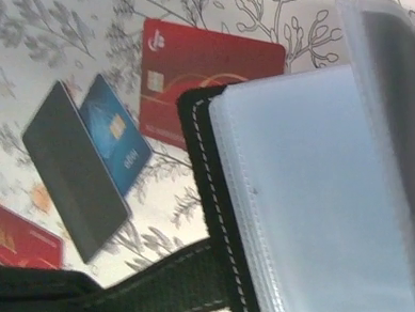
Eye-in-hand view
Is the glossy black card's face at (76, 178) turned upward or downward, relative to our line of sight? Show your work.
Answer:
Normal (right, down, forward): (-0.78, 0.08, -0.62)
Result: down
